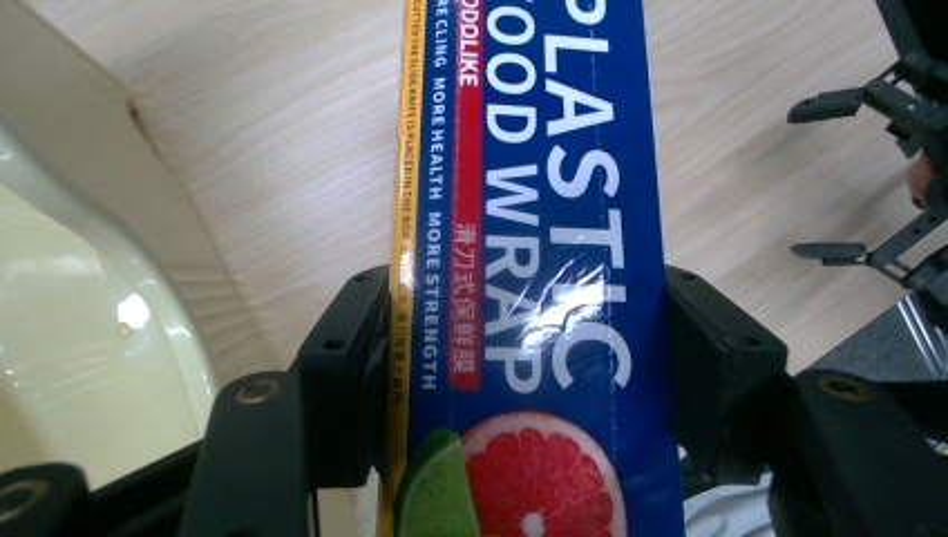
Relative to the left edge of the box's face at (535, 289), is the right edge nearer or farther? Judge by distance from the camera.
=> farther
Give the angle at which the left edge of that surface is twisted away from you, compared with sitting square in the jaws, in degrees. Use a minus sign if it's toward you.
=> -5
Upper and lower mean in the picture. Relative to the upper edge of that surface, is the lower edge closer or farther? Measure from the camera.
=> closer
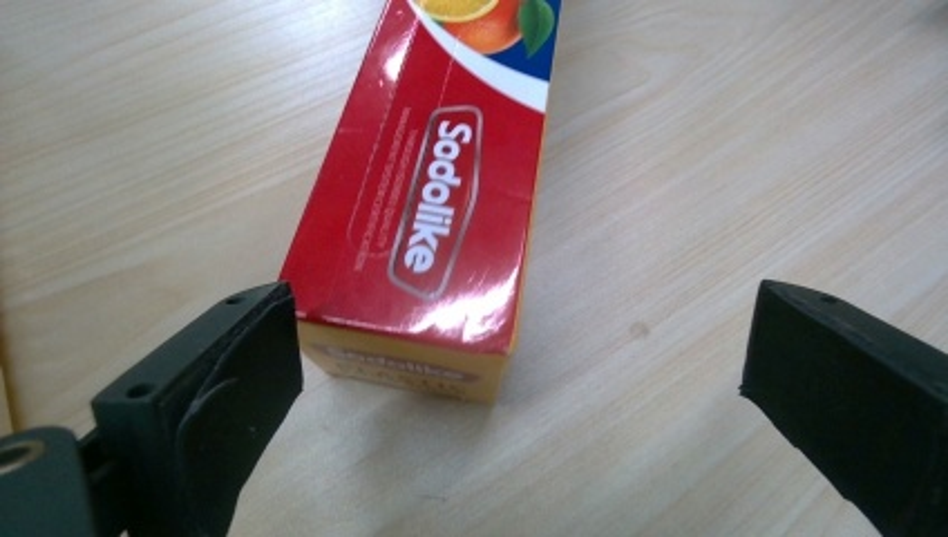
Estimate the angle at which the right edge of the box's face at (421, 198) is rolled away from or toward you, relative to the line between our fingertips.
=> 0°
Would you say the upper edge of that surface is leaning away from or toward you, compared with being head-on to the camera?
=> away from me
